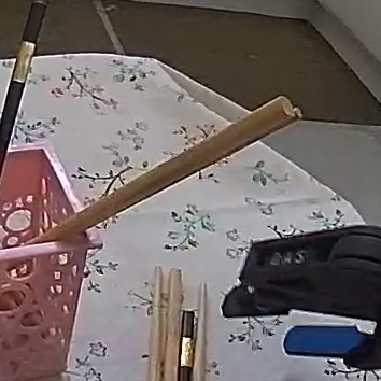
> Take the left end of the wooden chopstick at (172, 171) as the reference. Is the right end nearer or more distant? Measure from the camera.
Nearer
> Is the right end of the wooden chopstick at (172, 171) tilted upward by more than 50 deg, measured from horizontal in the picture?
No
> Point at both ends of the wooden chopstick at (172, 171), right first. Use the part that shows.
(295, 105) and (48, 239)
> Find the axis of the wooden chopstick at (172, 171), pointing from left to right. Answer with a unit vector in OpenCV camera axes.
[0.75, -0.38, -0.55]
